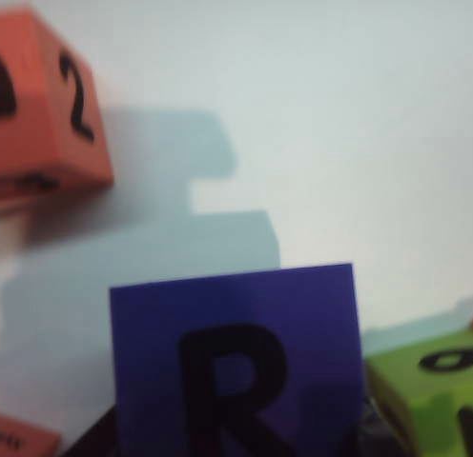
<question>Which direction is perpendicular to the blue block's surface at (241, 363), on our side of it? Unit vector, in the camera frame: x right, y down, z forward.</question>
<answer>(0.05, -0.09, -0.99)</answer>
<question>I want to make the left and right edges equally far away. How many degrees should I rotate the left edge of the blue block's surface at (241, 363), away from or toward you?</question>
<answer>Turn it away from me by 4°</answer>
